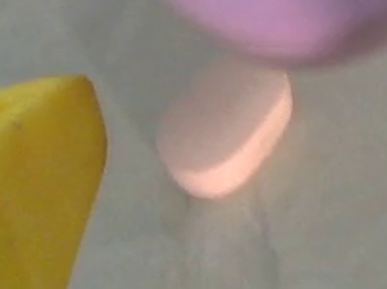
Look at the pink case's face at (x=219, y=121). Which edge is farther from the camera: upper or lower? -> upper
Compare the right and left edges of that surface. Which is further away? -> left
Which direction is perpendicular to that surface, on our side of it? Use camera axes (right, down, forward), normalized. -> [-0.27, -0.54, -0.80]
